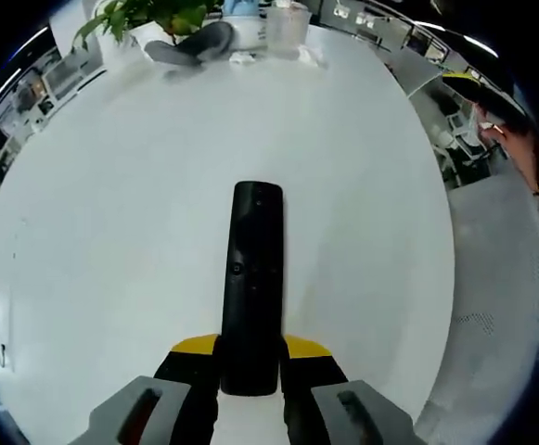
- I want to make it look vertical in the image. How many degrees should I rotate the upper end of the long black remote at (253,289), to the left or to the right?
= turn it left by 4°
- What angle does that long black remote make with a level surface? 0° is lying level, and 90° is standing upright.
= 1°
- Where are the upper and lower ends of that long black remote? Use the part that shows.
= (260,182) and (245,395)
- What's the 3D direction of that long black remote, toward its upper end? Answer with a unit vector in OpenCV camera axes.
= [0.04, -0.92, 0.38]
